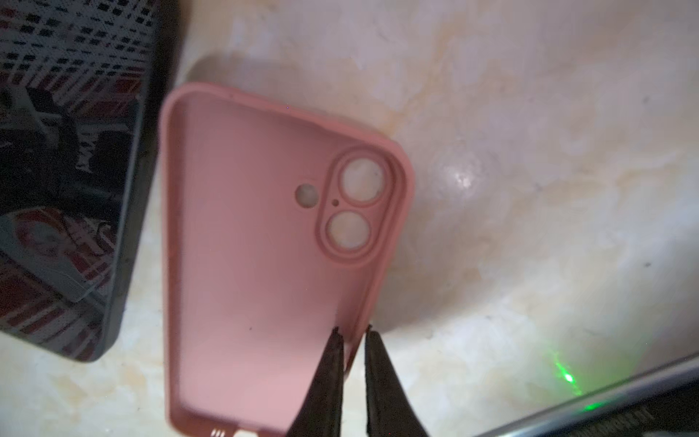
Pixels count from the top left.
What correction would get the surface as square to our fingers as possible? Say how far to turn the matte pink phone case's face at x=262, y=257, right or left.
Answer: turn it 3° right
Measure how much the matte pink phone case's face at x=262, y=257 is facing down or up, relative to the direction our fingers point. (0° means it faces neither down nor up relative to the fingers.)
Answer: 6° up
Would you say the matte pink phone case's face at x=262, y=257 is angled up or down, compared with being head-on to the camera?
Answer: down
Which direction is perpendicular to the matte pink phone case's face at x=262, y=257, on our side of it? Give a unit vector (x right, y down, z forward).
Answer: x=-0.05, y=0.38, z=-0.93
